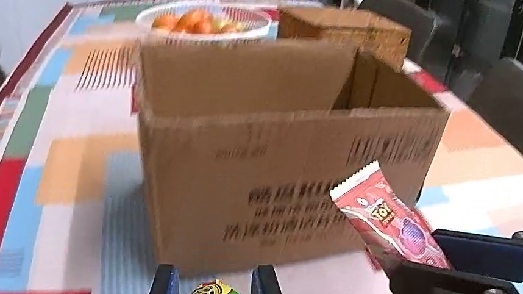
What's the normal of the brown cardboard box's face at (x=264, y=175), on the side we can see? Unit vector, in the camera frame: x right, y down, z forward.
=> [0.28, 0.56, -0.78]
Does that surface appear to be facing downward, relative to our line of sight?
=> Yes
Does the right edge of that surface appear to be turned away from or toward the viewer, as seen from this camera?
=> Away from the viewer
